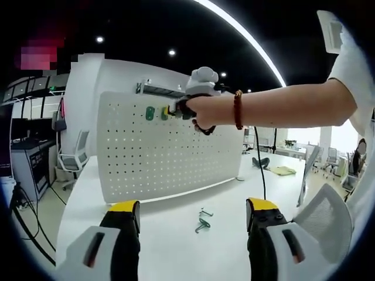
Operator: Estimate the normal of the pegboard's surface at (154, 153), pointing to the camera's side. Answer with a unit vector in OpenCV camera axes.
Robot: [0.55, 0.13, -0.83]
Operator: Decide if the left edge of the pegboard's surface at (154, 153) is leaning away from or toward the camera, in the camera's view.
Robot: toward
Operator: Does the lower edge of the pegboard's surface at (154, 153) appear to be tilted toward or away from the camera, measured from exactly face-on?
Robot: away
